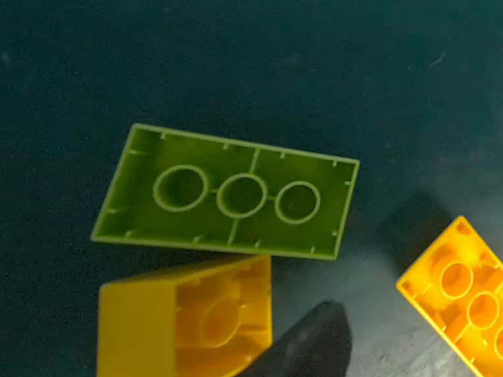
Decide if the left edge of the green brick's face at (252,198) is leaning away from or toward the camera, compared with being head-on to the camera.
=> away
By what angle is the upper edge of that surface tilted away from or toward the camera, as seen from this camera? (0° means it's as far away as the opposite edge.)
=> toward by 3°
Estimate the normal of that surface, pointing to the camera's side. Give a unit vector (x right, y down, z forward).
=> x=-0.19, y=0.03, z=-0.98
